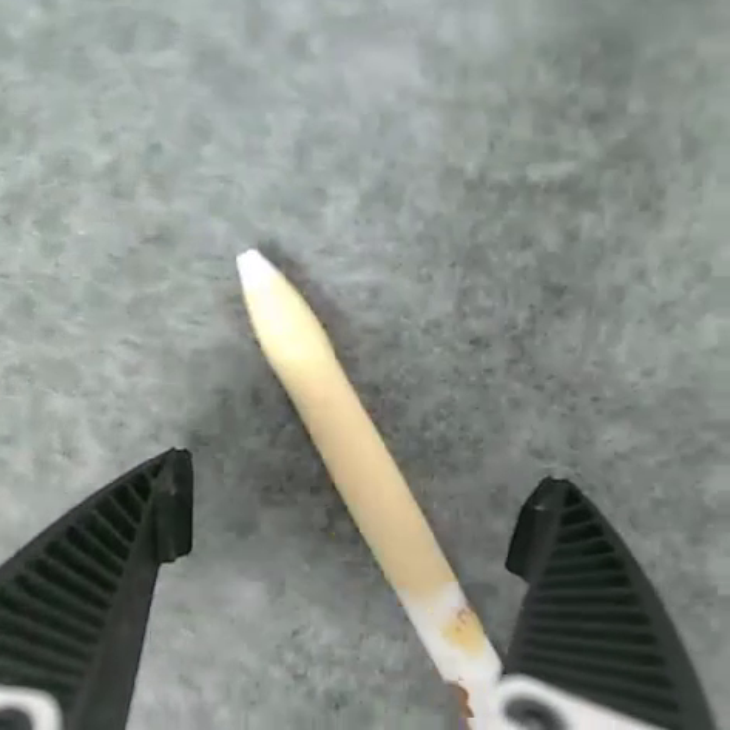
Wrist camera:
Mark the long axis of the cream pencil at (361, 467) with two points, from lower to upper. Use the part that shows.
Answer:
(499, 721) and (245, 250)
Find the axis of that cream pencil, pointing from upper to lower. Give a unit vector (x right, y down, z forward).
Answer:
[0.46, 0.88, 0.11]
